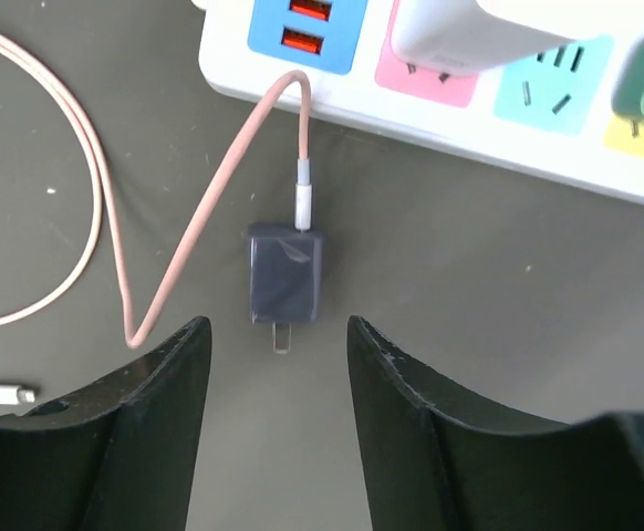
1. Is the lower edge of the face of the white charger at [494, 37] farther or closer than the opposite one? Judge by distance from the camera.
Farther.
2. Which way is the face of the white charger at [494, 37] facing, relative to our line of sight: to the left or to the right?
To the left.
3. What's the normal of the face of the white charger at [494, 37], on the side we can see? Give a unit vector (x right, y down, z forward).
x=-0.26, y=0.94, z=0.22
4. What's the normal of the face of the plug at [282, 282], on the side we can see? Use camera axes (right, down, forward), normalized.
x=0.12, y=0.27, z=-0.96
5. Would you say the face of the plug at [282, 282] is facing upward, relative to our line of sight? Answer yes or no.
No.
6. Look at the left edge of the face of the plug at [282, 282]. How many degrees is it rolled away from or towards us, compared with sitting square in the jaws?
2° towards us.
